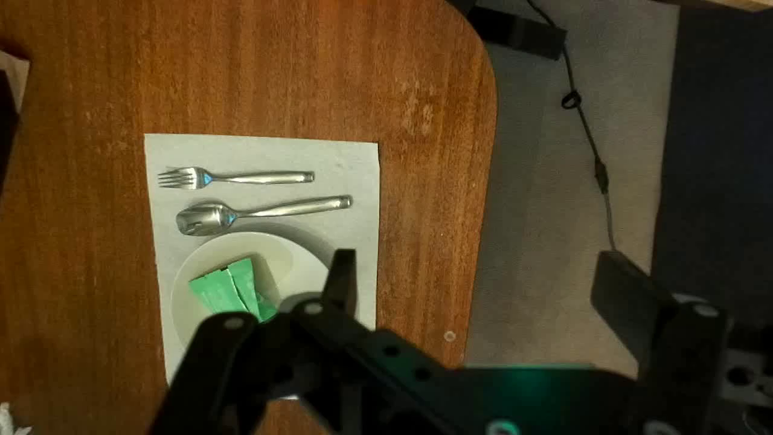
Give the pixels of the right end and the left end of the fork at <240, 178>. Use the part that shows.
<314, 177> and <158, 178>
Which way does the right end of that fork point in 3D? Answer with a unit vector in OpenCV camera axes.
[1.00, 0.00, -0.07]
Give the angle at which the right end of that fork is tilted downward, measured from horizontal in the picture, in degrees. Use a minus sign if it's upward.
0
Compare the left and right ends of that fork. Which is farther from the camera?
The left end
